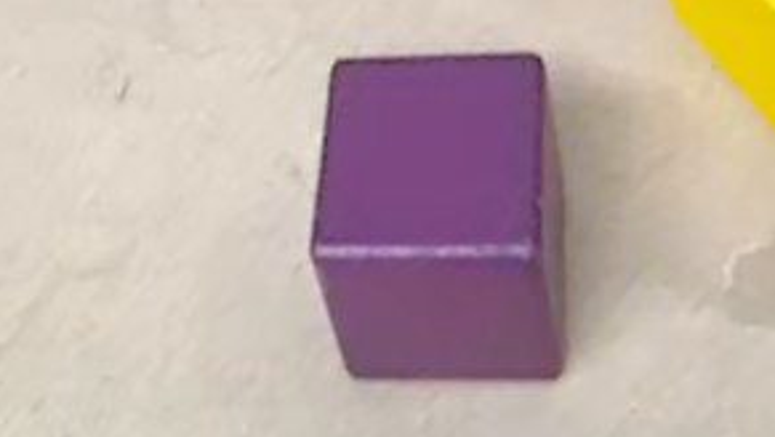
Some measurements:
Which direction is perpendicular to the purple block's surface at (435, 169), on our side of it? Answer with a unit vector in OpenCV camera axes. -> x=-0.16, y=-0.54, z=-0.83
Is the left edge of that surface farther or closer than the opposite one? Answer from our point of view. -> farther
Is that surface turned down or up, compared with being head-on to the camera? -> up
